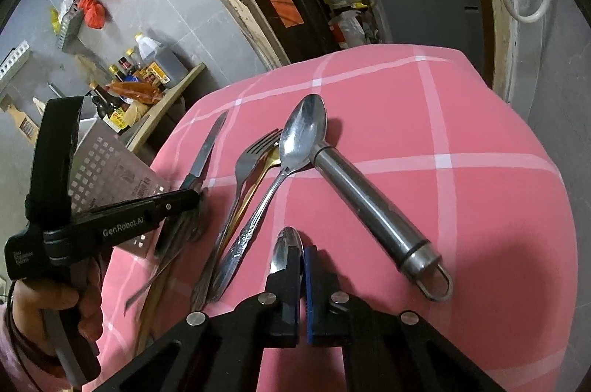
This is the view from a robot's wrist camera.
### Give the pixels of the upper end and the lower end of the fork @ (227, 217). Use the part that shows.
(267, 123) and (195, 312)

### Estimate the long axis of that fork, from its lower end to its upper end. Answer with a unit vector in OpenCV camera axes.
x=0.32, y=-0.92, z=0.23

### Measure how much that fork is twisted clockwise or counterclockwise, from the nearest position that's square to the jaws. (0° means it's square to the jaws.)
21° CW

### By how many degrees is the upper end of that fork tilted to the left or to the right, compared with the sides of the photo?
21° right

